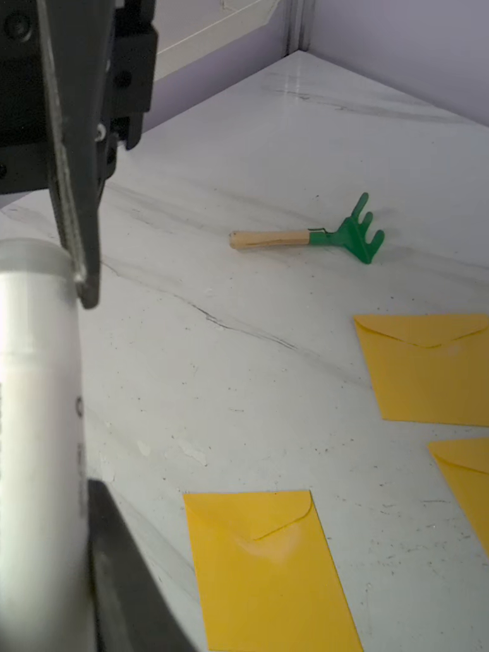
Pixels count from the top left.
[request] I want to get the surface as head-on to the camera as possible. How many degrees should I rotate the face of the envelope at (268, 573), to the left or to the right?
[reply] Turn it 4 degrees left
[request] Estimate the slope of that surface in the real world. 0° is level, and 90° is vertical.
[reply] 0 degrees
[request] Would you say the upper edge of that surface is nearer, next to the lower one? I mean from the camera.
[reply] No
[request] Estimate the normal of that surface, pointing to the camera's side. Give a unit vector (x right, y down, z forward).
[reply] (0.04, -0.54, -0.84)
